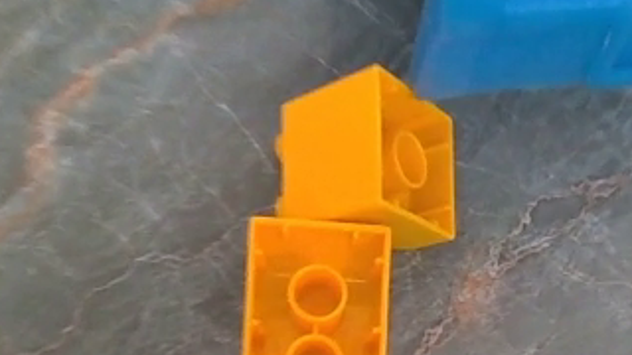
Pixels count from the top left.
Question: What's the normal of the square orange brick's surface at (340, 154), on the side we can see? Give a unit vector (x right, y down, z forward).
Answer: (-0.65, -0.29, -0.70)

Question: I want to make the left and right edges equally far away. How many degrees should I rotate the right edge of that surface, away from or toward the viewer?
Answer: turn it 41 degrees away from the viewer

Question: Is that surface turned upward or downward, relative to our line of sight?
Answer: upward

